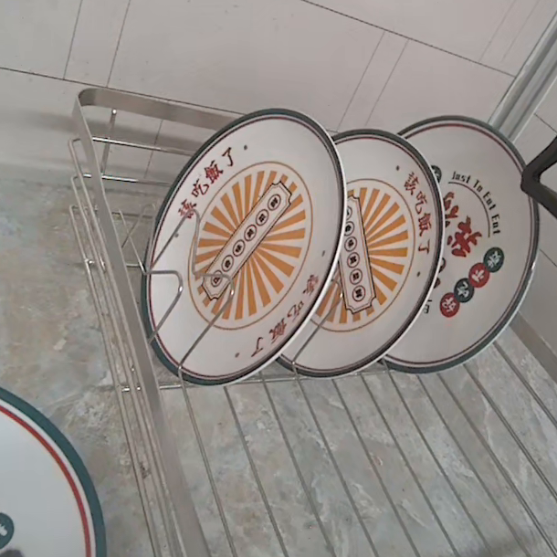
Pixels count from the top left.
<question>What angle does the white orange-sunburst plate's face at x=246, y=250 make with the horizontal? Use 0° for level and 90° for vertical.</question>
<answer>68°.</answer>
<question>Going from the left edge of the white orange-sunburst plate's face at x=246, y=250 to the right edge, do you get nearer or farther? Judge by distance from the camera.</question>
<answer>Nearer.</answer>
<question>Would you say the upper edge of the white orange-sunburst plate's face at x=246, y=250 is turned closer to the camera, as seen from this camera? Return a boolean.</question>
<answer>False</answer>
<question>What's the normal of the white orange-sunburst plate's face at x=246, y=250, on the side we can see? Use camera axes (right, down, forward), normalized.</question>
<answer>x=-0.63, y=-0.31, z=-0.71</answer>
